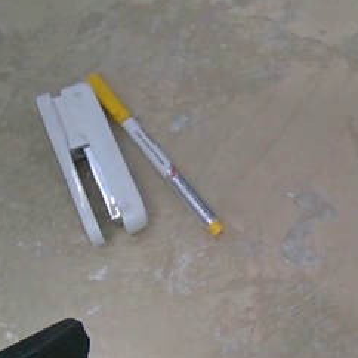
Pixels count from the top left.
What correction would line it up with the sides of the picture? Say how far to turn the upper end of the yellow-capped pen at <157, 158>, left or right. turn it 40° right
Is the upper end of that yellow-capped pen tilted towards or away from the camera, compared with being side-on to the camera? away from the camera
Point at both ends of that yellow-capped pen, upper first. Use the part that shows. <89, 76> and <220, 233>
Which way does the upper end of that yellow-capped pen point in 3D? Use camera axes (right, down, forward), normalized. [-0.62, -0.76, 0.19]
